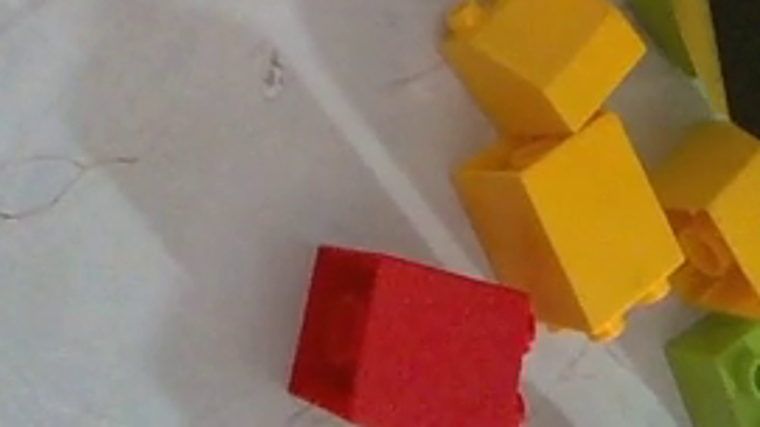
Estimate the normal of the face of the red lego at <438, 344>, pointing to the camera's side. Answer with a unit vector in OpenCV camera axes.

x=0.45, y=0.05, z=-0.89

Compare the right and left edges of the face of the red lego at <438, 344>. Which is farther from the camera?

right

